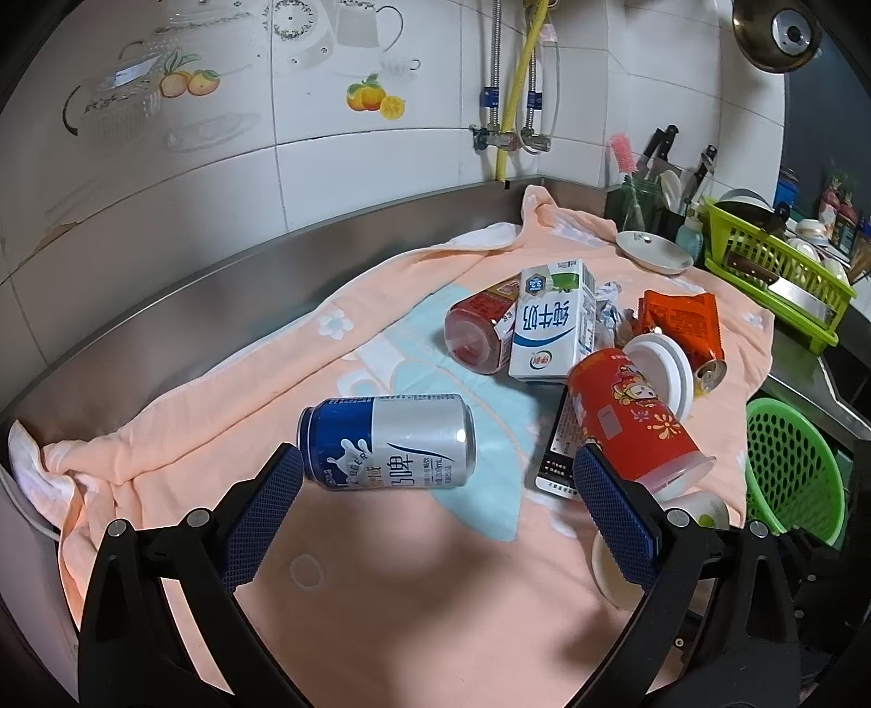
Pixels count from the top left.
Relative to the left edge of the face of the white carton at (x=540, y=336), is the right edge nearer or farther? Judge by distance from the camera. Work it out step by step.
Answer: Normal (right, down, forward): (-0.71, -0.31, -0.64)
Result: Nearer
